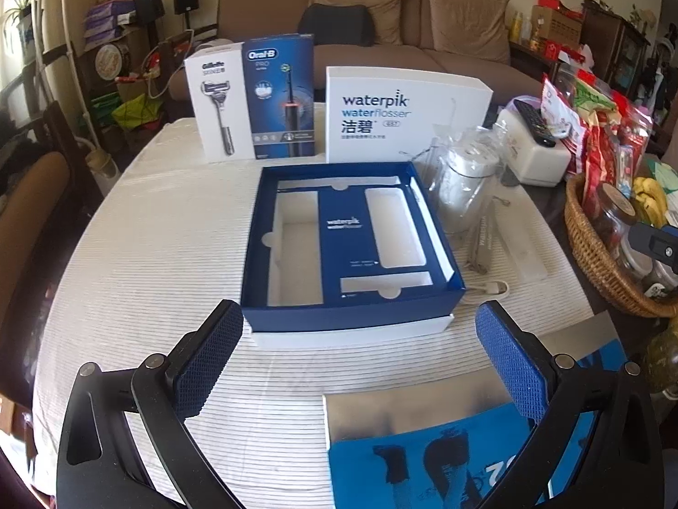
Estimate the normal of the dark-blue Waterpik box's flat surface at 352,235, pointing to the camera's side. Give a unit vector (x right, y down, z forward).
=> x=0.00, y=-0.59, z=-0.81
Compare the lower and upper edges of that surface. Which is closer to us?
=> The lower edge.
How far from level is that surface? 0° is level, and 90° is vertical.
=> 1°.
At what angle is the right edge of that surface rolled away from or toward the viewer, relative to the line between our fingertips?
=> 2° away from the viewer.
